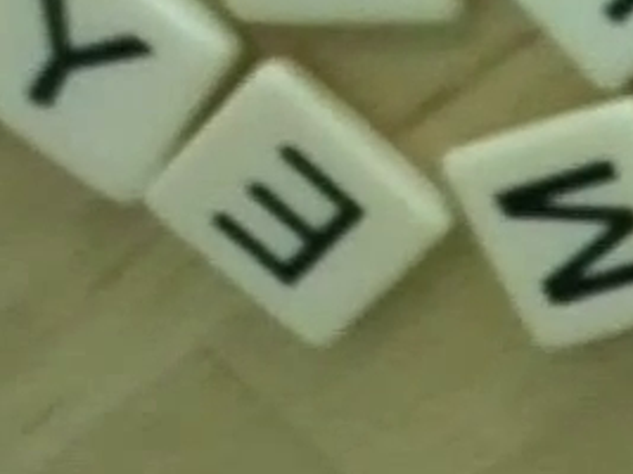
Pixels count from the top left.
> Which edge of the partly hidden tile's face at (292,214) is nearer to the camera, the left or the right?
the right edge
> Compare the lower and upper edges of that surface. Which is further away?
the lower edge
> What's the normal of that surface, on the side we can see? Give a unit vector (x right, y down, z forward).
[-0.44, 0.32, -0.84]
